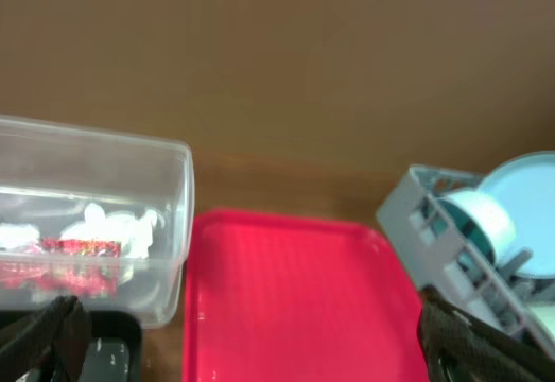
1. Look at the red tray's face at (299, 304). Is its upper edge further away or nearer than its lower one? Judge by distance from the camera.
Further away.
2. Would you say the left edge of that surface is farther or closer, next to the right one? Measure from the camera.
Closer.
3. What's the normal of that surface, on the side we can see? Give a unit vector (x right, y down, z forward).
x=0.28, y=-0.75, z=-0.60
